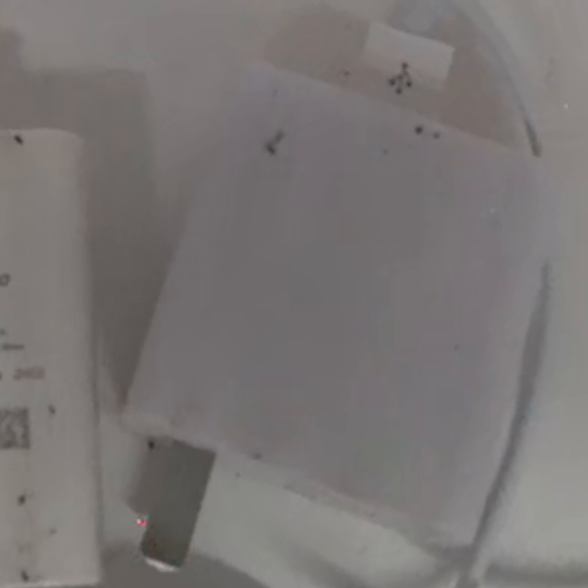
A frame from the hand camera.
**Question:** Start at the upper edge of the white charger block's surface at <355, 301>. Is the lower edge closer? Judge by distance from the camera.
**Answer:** Yep.

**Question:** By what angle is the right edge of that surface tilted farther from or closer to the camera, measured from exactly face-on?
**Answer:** 7° farther from the camera.

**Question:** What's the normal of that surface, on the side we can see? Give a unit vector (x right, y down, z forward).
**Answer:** [0.08, -0.15, -0.98]

